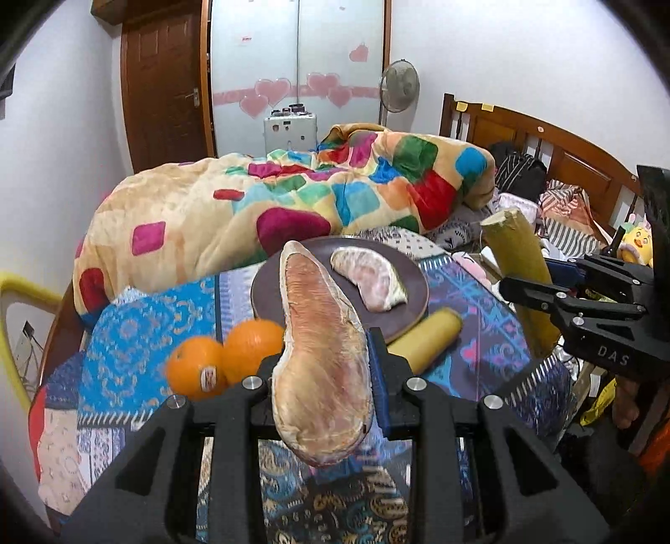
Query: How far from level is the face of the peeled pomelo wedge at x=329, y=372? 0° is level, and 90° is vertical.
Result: 24 degrees.
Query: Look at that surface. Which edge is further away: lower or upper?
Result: The upper edge.
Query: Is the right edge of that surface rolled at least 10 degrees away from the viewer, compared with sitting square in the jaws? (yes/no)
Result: Yes.
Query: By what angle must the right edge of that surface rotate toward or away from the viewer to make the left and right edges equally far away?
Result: Turn it 25 degrees toward the viewer.
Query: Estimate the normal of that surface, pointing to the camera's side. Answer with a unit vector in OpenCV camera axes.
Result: x=0.40, y=-0.71, z=-0.58
